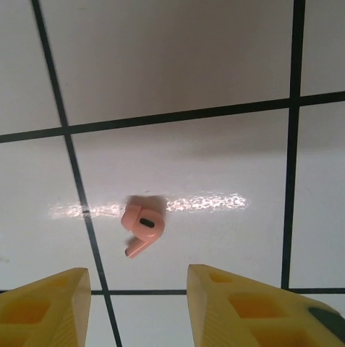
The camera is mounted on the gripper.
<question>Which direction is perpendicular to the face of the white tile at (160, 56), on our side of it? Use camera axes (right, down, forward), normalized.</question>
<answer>x=-0.02, y=0.38, z=-0.93</answer>
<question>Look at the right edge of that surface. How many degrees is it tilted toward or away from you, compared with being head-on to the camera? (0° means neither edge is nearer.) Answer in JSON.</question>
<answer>{"direction": "toward", "degrees": 3}</answer>
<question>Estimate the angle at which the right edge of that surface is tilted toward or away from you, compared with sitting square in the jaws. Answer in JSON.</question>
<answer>{"direction": "toward", "degrees": 8}</answer>
